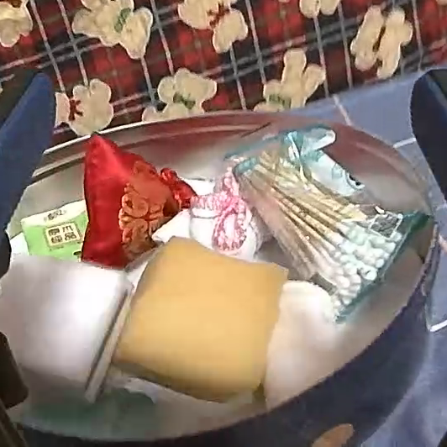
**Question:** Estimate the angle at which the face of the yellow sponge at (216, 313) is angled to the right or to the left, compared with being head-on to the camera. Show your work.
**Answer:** Normal (right, down, forward): x=0.31, y=-0.45, z=-0.83
Result: 18° right.

